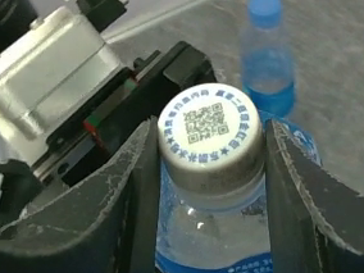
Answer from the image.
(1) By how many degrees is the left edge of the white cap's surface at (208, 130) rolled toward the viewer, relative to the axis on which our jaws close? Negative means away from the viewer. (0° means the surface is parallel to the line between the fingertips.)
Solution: -10
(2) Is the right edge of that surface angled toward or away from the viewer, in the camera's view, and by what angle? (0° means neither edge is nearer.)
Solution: 13° toward the viewer
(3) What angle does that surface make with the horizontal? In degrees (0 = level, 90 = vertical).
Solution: 7°
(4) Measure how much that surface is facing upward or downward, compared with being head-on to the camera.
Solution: 35° upward
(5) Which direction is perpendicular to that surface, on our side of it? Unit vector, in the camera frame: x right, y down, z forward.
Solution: (-0.23, -0.55, -0.80)
